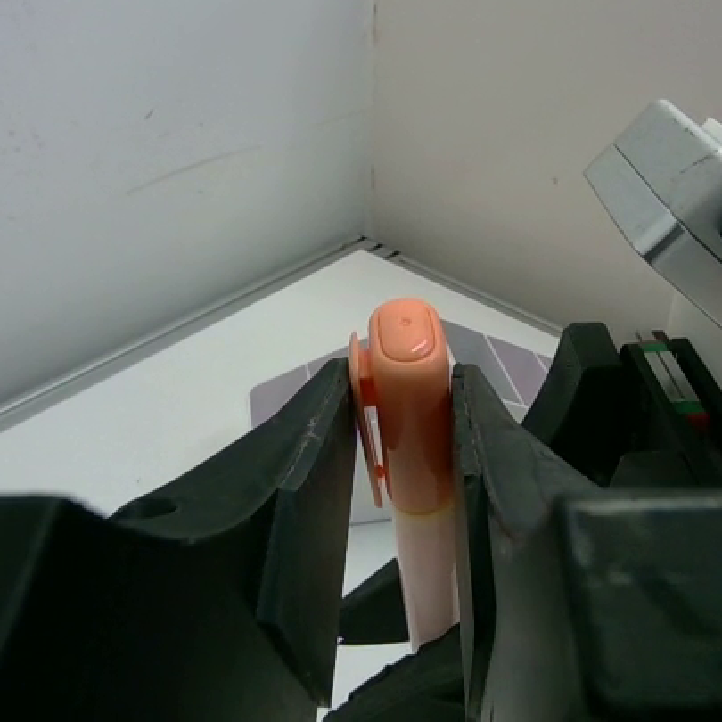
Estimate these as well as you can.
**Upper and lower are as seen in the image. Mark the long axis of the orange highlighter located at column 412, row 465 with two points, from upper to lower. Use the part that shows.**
column 387, row 301 and column 441, row 645

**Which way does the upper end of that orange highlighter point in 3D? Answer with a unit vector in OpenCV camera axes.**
(-0.15, -0.79, -0.60)

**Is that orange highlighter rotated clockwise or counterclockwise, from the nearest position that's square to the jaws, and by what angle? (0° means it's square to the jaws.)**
CCW by 5°

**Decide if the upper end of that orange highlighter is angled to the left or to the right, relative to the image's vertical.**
left

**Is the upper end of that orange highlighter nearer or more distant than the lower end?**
nearer

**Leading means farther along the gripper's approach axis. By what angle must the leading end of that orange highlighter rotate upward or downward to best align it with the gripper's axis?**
turn it down by 73°

